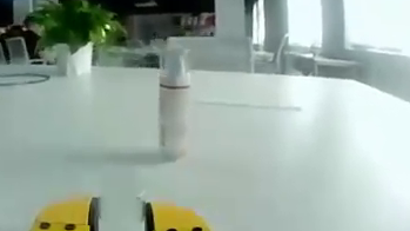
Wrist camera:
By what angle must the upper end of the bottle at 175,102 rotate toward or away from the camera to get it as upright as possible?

turn it 2° toward the camera

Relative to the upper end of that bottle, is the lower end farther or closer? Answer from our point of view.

farther

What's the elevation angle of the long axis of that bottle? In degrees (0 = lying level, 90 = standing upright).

88°

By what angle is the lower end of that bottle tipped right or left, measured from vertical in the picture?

2° left

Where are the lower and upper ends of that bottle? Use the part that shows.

172,159 and 176,45

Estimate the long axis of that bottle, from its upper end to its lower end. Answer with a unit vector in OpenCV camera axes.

[-0.05, 0.97, 0.24]

